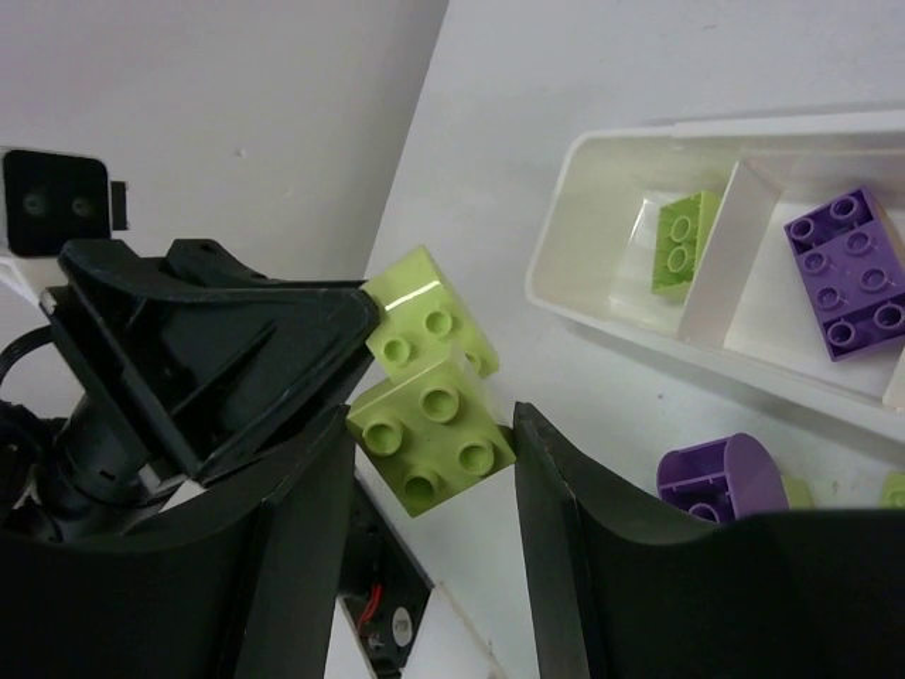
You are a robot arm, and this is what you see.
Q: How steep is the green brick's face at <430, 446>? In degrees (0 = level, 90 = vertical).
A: 60 deg.
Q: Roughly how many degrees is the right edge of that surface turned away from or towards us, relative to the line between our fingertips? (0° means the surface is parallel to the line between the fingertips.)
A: Towards by 2 deg.
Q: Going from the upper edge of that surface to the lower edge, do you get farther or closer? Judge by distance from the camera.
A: Farther.
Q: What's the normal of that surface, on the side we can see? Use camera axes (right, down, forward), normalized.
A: (-0.04, 0.21, -0.98)
